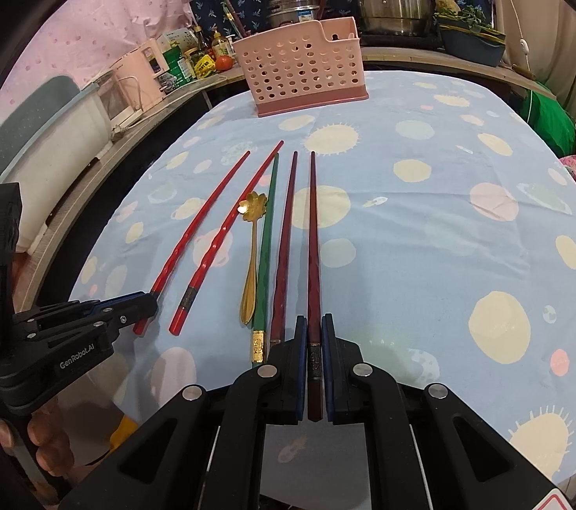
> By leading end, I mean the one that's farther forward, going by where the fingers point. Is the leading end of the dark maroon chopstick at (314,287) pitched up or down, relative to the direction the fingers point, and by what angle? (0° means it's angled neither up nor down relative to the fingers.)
up by 35 degrees
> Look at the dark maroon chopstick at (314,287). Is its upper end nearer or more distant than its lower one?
more distant
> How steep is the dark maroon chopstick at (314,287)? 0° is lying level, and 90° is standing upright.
6 degrees
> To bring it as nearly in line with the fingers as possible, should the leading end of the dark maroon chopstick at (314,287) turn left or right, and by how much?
turn it right by 1 degree
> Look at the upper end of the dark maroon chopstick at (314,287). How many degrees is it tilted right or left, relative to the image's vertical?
left by 1 degree
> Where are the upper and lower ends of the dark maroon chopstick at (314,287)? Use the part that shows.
(312,152) and (315,421)
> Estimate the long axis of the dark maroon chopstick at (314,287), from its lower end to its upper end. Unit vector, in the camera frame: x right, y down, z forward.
[0.06, -0.75, 0.66]
